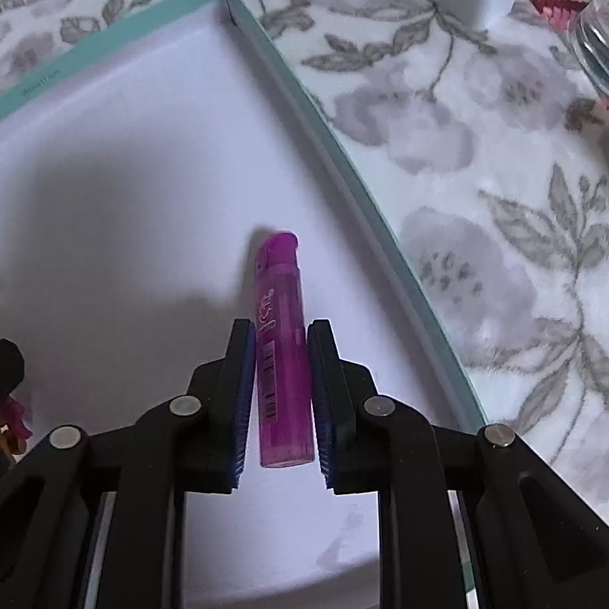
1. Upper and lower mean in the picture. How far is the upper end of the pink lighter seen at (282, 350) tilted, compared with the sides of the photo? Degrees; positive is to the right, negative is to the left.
-4
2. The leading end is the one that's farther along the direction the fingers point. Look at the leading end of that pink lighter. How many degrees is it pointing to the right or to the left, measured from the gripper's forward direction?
3° to the left.
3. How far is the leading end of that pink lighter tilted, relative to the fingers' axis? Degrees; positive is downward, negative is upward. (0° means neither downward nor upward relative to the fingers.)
-24
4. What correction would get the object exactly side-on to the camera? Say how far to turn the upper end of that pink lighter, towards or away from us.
Turn it 37° towards us.
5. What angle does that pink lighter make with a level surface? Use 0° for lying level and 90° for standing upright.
32°.
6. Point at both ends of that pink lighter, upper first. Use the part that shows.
(272, 232) and (291, 466)
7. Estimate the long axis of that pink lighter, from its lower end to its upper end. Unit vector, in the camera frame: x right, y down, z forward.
x=-0.11, y=-0.77, z=0.63
